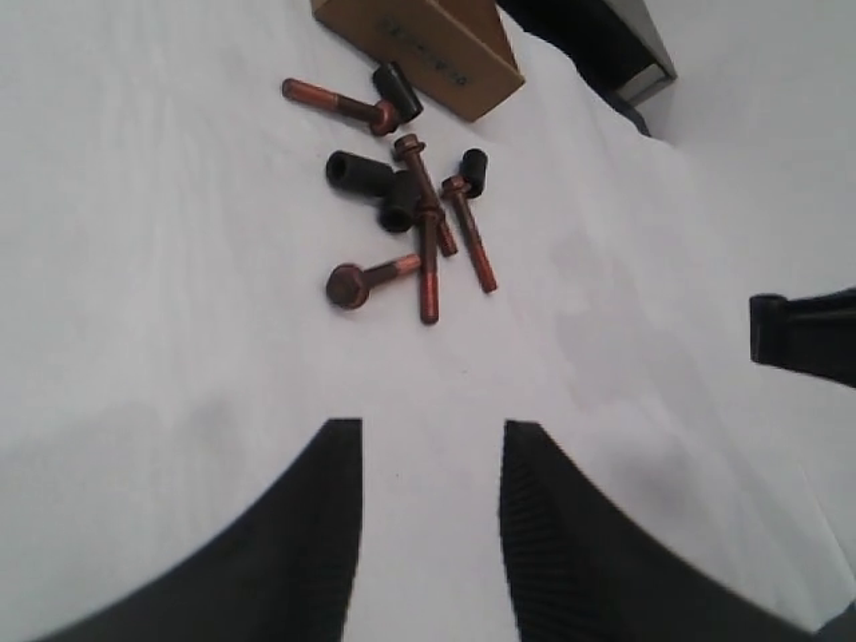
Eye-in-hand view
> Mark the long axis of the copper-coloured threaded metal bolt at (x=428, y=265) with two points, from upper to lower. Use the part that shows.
(x=427, y=205) and (x=430, y=324)
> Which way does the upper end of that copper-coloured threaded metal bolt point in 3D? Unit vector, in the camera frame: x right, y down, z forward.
x=-0.02, y=-0.89, z=0.45
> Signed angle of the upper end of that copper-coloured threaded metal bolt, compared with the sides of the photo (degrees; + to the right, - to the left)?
-1
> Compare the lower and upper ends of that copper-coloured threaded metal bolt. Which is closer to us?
lower
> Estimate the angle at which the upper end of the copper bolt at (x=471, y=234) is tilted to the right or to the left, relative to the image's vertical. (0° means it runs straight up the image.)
20° left
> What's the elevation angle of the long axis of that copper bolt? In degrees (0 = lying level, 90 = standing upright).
5°
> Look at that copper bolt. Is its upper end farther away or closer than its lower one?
farther away
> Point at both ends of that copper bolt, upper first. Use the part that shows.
(x=450, y=177) and (x=491, y=291)
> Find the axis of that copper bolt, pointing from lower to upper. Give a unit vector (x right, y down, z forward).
x=-0.32, y=-0.94, z=0.10
